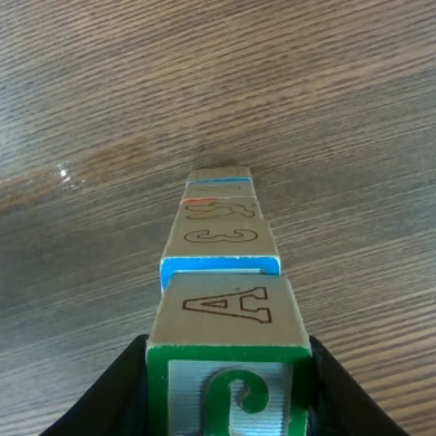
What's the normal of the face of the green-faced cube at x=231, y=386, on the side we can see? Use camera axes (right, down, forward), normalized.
x=-0.02, y=0.23, z=-0.97

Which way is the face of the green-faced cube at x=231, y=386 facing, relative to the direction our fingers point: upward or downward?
Upward.

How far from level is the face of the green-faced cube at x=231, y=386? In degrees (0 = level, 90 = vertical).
4 degrees.

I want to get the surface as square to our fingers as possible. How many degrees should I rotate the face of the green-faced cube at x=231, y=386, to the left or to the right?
Turn it 1 degree to the left.

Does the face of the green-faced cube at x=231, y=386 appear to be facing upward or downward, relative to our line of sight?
Downward.

